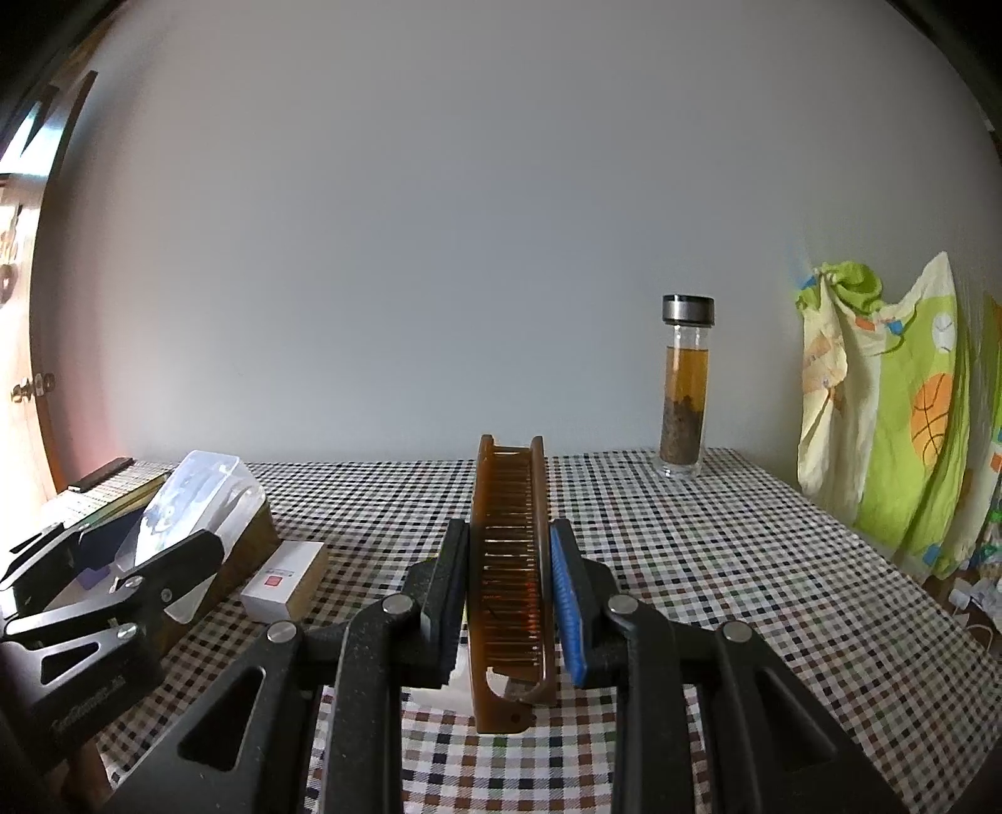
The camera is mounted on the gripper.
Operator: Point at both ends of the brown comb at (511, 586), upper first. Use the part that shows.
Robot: (513, 435) and (508, 733)
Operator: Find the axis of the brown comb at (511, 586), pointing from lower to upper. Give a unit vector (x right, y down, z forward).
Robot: [0.03, -0.71, 0.70]
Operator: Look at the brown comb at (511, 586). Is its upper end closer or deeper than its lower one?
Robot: Deeper.
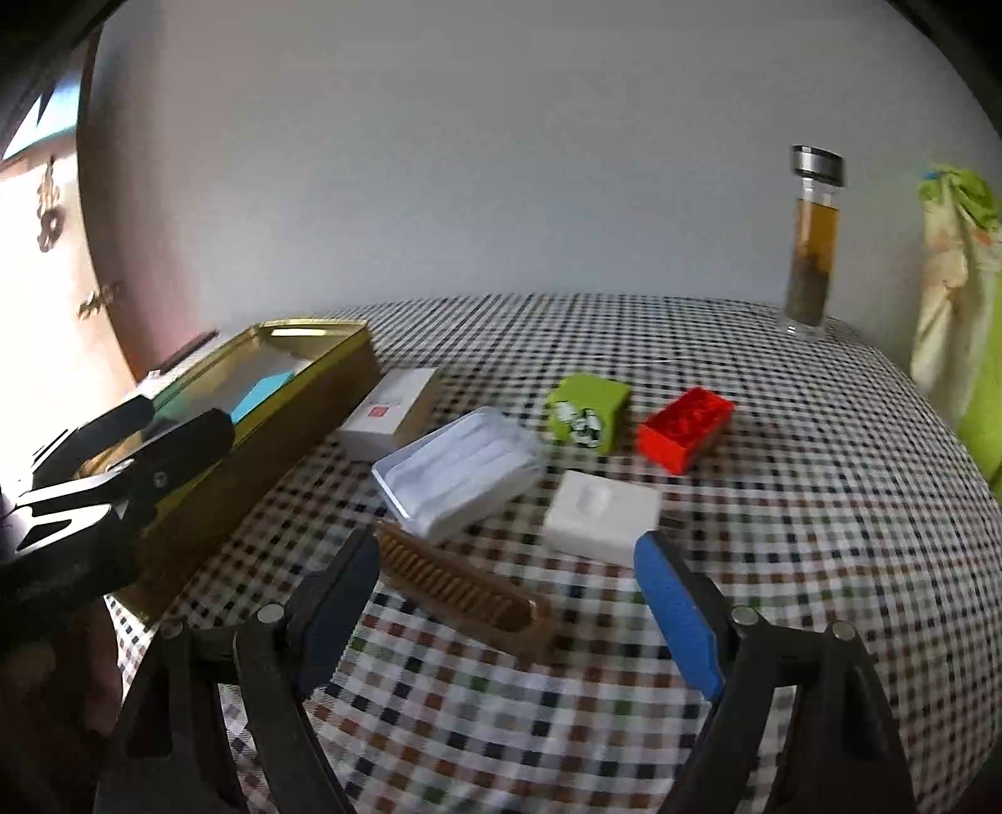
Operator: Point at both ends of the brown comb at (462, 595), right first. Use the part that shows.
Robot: (561, 645) and (367, 536)
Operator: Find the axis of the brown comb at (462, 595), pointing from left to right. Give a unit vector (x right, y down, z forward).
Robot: [0.84, 0.24, -0.49]
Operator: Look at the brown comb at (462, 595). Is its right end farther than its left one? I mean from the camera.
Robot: No.
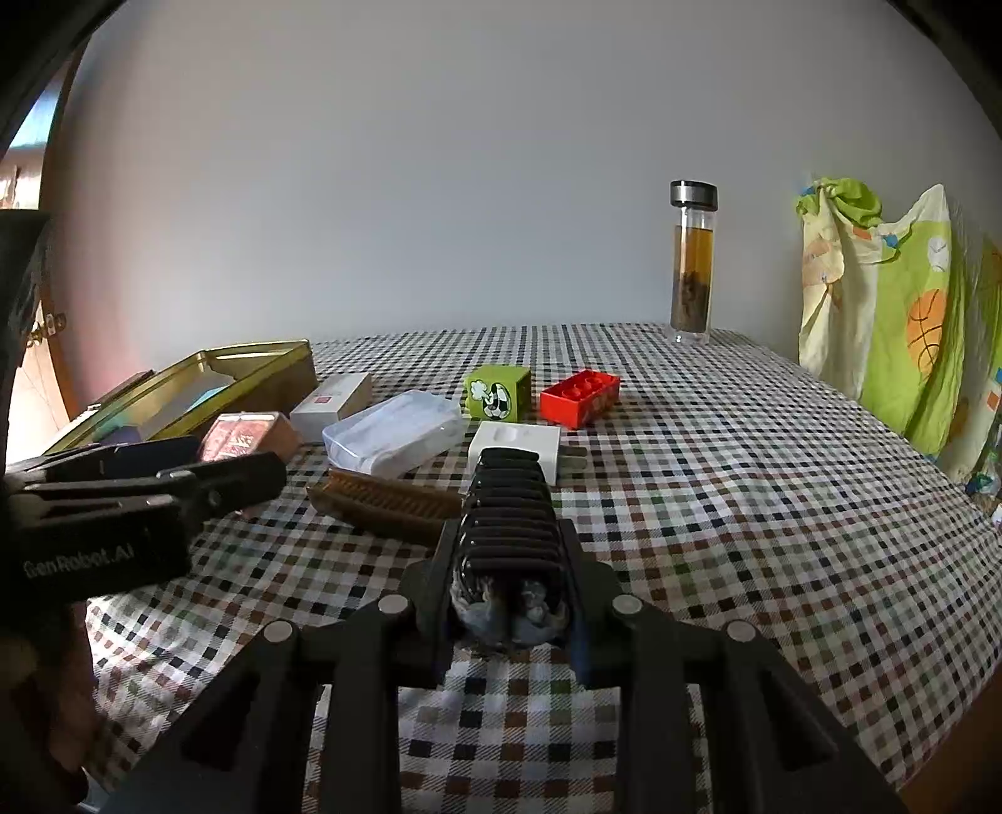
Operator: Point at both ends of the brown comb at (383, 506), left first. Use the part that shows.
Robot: (307, 487) and (459, 523)
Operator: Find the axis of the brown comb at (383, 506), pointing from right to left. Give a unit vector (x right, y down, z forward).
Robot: [-0.95, -0.09, 0.28]
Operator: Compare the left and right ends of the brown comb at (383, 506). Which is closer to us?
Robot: The right end.
